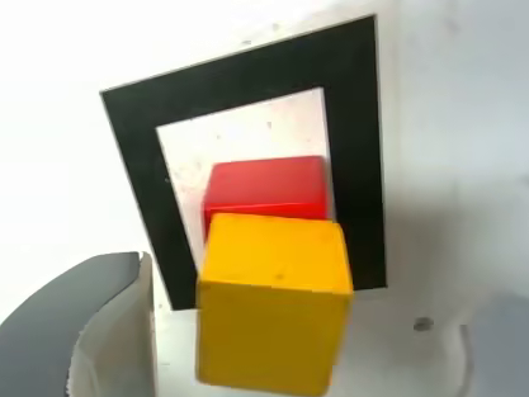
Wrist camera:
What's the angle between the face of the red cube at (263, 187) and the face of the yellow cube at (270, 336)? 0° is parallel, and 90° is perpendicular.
86 deg.
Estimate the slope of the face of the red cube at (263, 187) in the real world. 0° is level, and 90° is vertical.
89 deg.
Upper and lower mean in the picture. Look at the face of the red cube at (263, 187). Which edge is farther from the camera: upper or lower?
The upper edge.
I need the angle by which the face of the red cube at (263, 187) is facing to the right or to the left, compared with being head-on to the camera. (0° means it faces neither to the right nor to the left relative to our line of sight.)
6 deg to the left.
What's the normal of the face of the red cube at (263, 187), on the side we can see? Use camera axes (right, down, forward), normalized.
x=-0.04, y=-0.90, z=-0.44
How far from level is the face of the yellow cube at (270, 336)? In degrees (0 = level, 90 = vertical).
2 deg.
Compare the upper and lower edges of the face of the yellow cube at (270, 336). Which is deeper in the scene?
The lower edge.
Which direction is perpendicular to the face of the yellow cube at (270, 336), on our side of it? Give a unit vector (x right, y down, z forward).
x=-0.03, y=0.38, z=-0.92
